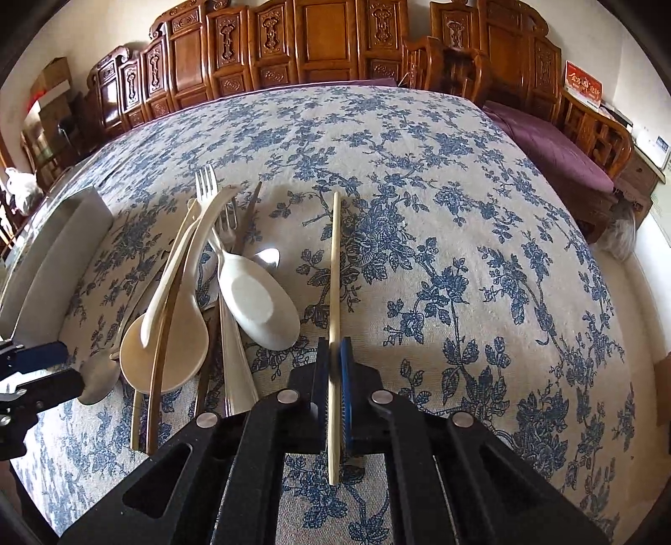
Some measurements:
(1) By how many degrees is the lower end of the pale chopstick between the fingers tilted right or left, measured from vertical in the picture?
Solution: 0°.
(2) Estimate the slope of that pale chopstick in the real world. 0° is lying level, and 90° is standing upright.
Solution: 1°.
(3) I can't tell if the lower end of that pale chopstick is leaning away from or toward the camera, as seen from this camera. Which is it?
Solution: Toward.
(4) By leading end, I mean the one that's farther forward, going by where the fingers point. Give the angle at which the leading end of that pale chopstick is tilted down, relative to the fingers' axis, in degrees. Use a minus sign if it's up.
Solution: -40
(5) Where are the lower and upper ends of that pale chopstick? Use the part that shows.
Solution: 333,484 and 335,191
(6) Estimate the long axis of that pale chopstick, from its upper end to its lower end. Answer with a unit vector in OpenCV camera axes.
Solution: x=0.00, y=0.80, z=-0.60
